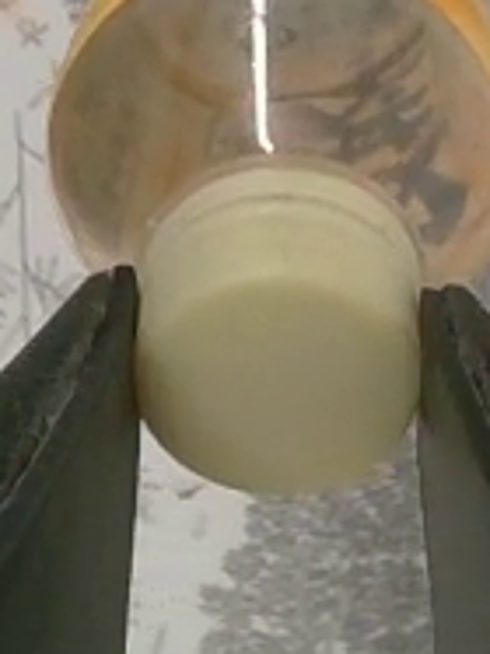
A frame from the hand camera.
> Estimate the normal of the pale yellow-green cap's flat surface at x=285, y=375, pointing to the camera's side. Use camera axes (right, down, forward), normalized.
(0.00, 0.50, -0.86)
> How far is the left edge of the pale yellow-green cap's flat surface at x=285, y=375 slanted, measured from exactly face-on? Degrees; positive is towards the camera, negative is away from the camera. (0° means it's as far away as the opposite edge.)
2
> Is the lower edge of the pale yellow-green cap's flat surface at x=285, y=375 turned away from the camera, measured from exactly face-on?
yes
